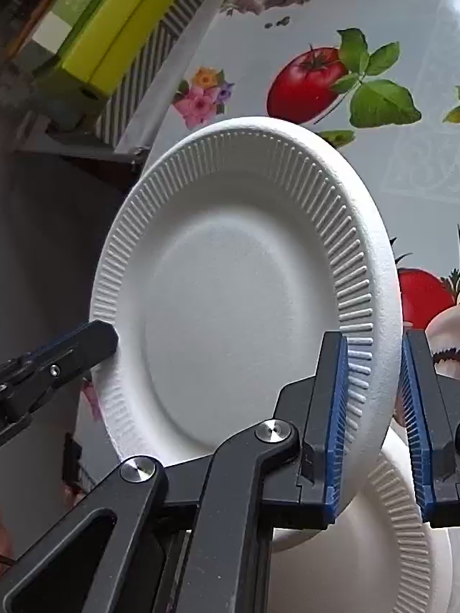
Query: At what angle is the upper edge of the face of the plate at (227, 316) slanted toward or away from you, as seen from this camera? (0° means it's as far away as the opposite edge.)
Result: Away by 6 degrees.
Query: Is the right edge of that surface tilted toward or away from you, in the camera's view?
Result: Toward.
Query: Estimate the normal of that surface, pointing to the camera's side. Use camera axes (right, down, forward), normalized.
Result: (-0.70, -0.10, -0.70)
